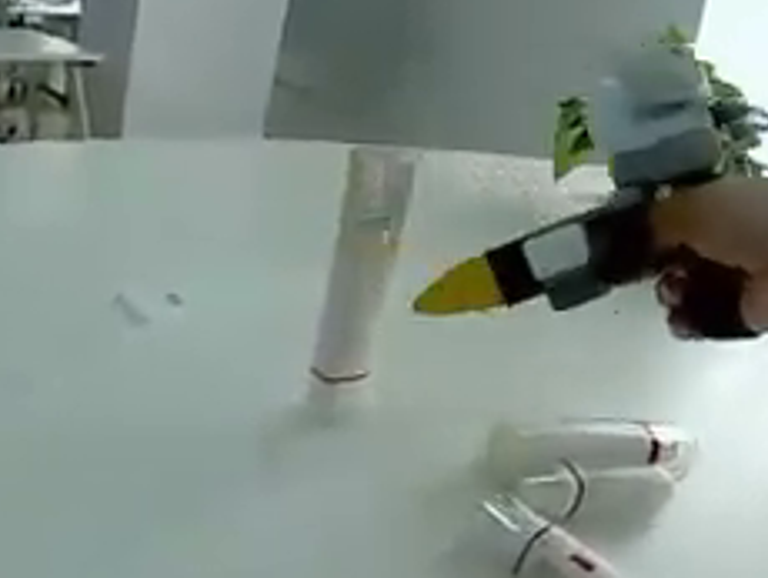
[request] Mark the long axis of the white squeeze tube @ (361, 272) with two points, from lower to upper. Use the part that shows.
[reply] (333, 398) and (387, 147)
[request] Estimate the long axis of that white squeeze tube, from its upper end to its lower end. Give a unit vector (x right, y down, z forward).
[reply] [-0.21, 0.91, 0.36]
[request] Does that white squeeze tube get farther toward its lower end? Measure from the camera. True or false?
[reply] True.
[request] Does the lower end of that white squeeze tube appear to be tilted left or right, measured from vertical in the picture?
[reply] Left.
